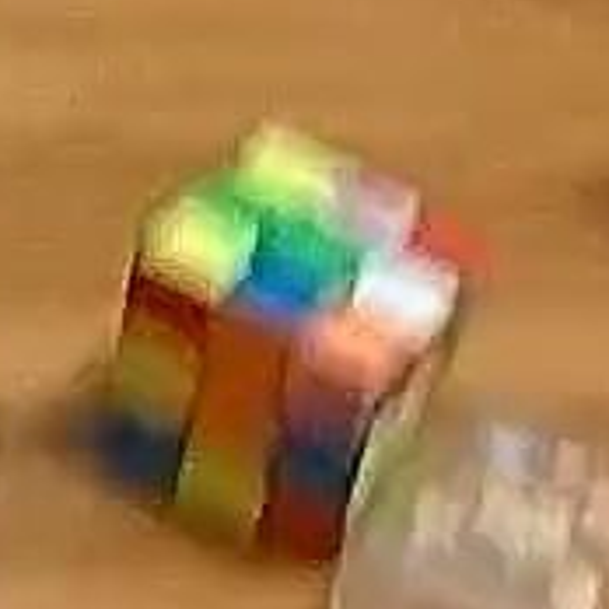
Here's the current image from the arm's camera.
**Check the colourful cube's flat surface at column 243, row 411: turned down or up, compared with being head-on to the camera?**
Down

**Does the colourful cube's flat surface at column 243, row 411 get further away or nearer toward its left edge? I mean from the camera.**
Further away

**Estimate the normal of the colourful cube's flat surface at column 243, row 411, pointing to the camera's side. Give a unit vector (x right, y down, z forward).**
x=-0.43, y=0.45, z=-0.78

